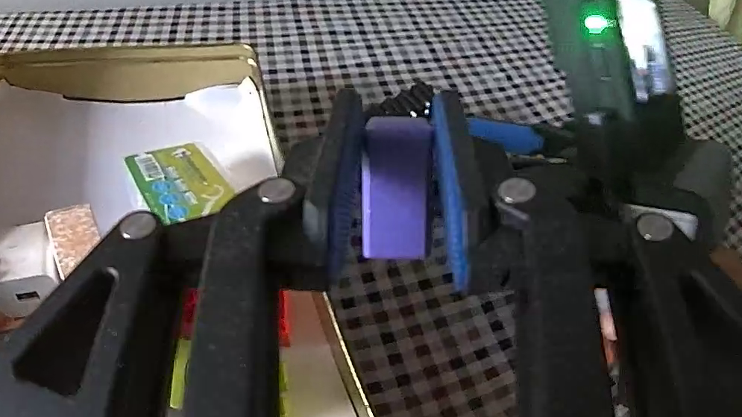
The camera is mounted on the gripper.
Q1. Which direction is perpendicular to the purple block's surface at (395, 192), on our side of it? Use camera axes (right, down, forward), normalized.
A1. (-0.03, 0.34, -0.94)

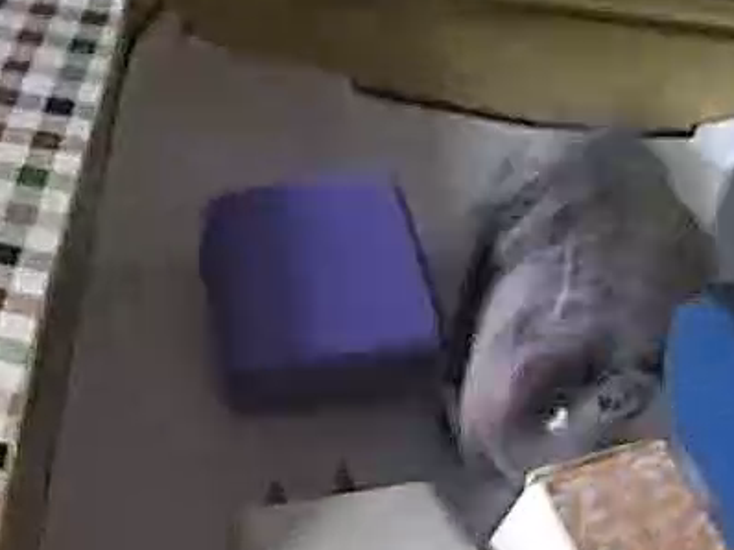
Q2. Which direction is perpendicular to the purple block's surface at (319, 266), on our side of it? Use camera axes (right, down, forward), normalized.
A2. (0.13, -0.54, -0.83)

